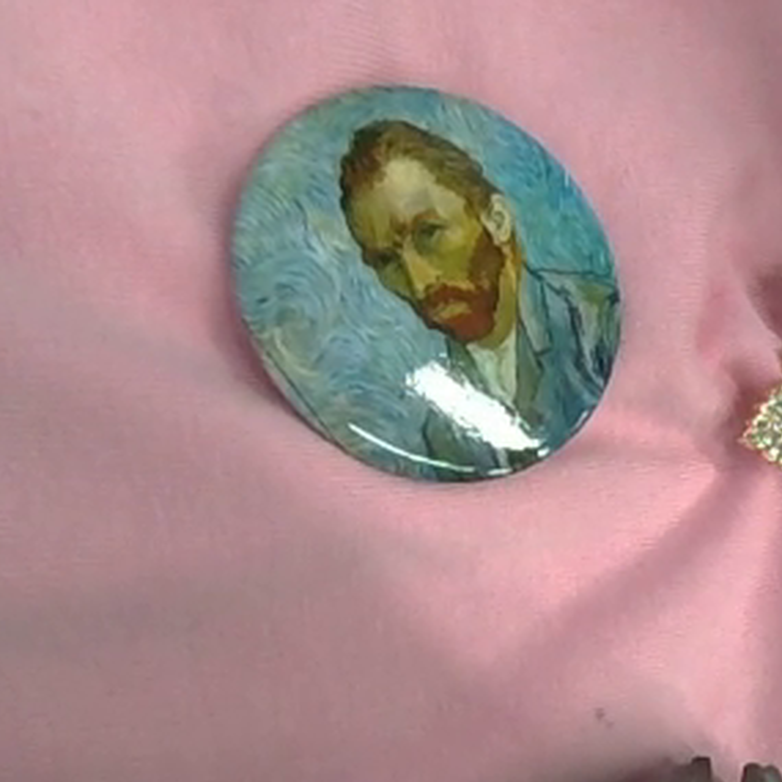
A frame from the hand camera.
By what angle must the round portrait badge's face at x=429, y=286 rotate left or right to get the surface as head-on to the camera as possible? Turn it left by 19 deg
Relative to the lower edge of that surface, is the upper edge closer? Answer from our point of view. No
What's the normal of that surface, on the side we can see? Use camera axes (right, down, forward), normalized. x=0.28, y=-0.15, z=-0.95
